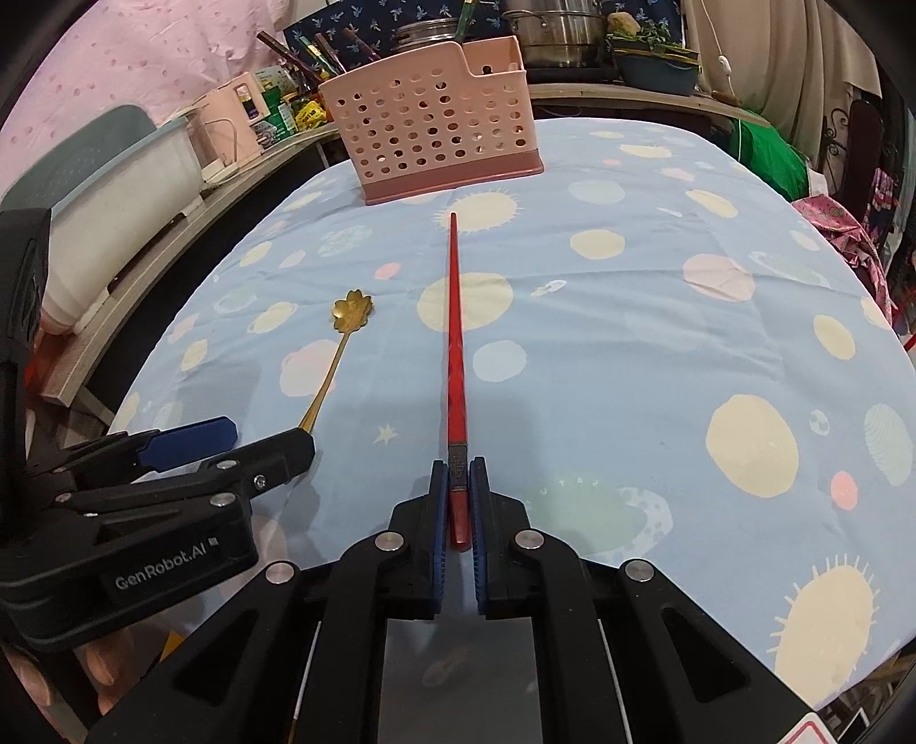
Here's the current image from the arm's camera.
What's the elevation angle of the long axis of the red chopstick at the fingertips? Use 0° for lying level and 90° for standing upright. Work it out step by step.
Ends: lower column 460, row 550; upper column 452, row 212
Axis, upper to lower (right, down, forward): x=0.02, y=0.75, z=-0.66
Up: x=-0.23, y=-0.62, z=-0.75
Result: 1 degree.
